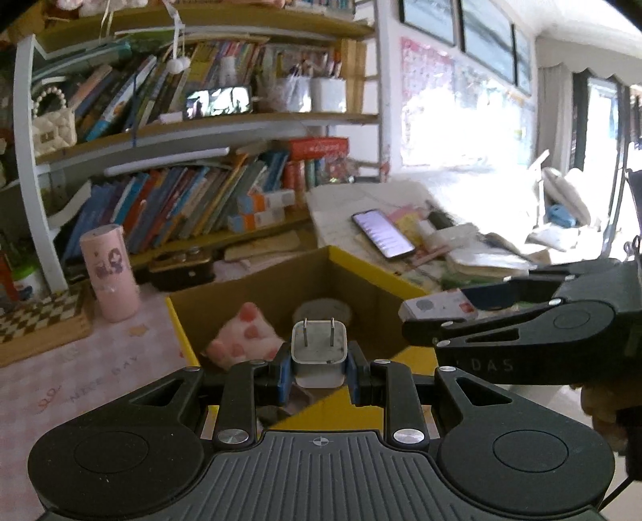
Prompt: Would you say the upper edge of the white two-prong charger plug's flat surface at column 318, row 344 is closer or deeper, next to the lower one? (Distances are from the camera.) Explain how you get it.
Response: Normal (right, down, forward): x=0.03, y=-0.77, z=-0.63
Result: Deeper

